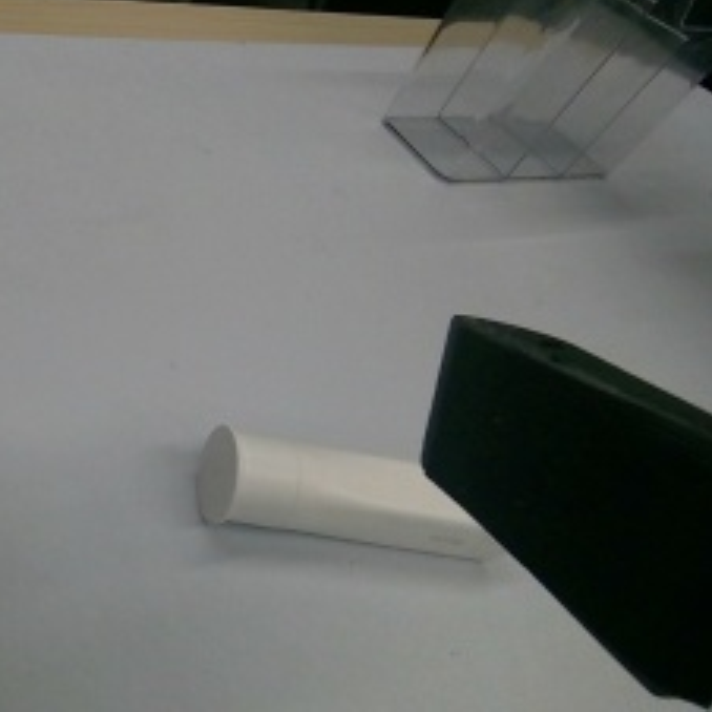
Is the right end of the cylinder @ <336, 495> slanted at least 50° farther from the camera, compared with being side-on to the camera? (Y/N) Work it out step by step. Ends: right <498, 529>; left <198, 466>
Axis, left to right (right, down, forward): (0.80, 0.22, 0.55)
Result: N
